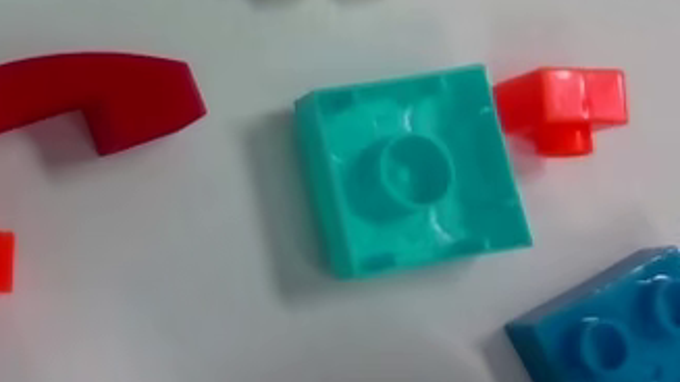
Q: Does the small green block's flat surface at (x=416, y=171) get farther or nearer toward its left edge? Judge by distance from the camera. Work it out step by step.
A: Normal (right, down, forward): x=0.31, y=-0.11, z=-0.94
Result: nearer
